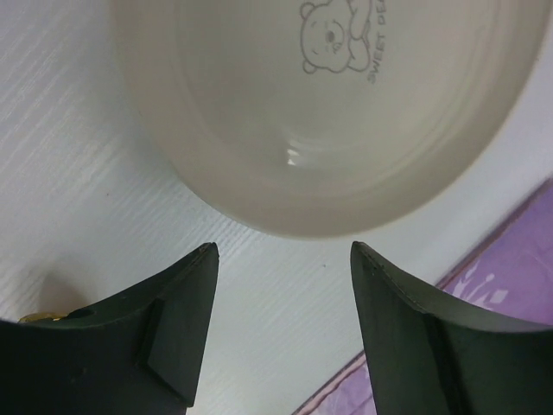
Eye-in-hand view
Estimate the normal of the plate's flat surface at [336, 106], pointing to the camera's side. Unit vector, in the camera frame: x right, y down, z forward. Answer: [0.26, 0.42, -0.87]
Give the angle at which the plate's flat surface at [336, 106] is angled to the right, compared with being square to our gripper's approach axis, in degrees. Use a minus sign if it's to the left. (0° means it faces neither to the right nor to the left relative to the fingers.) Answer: 18
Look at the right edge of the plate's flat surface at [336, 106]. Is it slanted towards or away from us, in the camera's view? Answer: Away
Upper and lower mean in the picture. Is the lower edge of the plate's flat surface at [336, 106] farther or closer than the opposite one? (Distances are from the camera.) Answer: Farther
